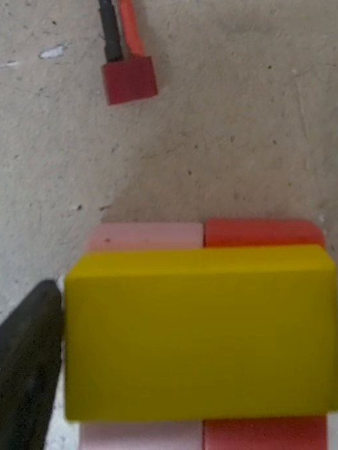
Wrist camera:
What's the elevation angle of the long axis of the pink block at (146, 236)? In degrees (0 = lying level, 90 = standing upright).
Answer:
1 degree
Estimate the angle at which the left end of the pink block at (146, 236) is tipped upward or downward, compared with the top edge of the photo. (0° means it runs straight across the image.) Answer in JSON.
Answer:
{"direction": "down", "degrees": 2}
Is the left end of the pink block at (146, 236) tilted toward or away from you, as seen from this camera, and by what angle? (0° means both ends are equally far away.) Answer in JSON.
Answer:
{"direction": "away", "degrees": 8}
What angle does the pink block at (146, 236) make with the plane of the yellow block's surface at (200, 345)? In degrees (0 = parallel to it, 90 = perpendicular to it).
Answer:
1 degree
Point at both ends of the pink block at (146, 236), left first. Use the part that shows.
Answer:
(86, 238) and (204, 234)
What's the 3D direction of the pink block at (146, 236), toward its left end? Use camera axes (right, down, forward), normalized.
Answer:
x=-1.00, y=0.01, z=0.09
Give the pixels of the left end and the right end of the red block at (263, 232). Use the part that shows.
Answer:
(204, 233) and (324, 232)
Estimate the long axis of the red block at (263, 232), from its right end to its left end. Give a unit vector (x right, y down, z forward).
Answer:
x=-1.00, y=-0.01, z=0.05
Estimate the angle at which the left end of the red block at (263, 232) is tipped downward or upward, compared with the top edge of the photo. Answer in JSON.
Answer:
{"direction": "down", "degrees": 1}
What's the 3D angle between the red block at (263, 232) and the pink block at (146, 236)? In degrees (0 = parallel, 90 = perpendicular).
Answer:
2 degrees
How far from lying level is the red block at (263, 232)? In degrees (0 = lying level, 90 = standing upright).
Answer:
1 degree
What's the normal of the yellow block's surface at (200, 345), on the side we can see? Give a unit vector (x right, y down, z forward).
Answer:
x=-0.06, y=0.20, z=-0.98
